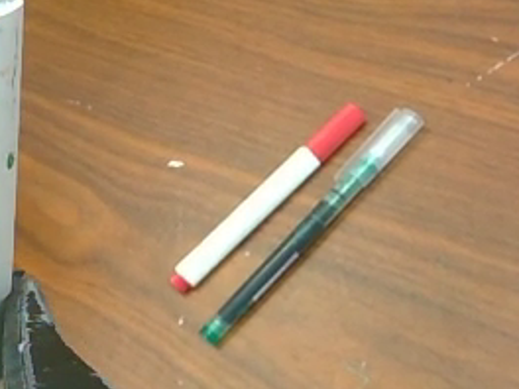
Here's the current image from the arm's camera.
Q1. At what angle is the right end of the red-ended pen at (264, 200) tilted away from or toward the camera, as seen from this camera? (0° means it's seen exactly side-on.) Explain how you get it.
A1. Ends: right (361, 109); left (173, 285)
Axis, left to right (right, down, forward): x=0.71, y=-0.70, z=0.08
Result: 5° away from the camera

